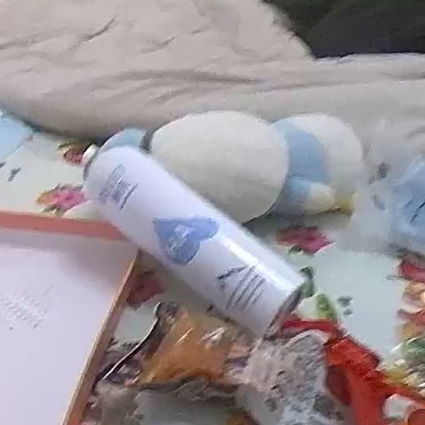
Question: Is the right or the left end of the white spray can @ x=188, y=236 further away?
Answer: left

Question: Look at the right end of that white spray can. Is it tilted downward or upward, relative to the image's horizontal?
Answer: down

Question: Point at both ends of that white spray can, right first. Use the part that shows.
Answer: x=287, y=317 and x=92, y=157

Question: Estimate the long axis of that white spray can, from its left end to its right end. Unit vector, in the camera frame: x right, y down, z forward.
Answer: (0.72, 0.58, -0.37)

